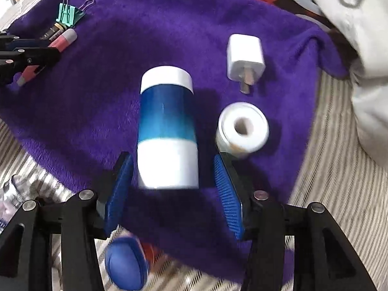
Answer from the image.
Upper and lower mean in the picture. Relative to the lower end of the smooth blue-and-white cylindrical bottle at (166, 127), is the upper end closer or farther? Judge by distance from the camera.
Farther
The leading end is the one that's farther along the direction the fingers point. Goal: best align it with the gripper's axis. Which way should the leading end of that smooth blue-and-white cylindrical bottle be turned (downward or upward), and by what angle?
Turn it downward by 48°
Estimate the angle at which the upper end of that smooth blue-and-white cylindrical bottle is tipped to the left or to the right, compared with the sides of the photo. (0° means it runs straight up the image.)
0°
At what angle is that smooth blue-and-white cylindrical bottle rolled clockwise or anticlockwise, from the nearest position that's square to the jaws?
Anticlockwise by 1°
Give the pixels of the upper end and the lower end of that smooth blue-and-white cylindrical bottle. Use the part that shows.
(167, 65) and (166, 189)
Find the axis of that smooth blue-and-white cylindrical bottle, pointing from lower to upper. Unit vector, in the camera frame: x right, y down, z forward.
(-0.04, -0.96, 0.26)
